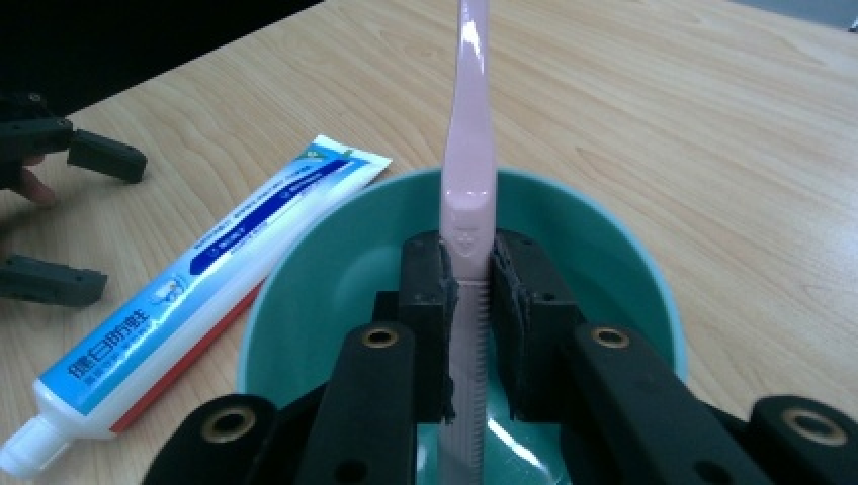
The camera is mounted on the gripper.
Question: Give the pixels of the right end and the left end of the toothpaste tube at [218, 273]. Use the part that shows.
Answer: [363, 132] and [10, 473]

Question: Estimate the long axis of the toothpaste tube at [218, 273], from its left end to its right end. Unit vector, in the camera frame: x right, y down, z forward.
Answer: x=0.49, y=-0.69, z=0.54

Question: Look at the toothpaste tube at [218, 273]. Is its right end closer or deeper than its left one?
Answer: deeper

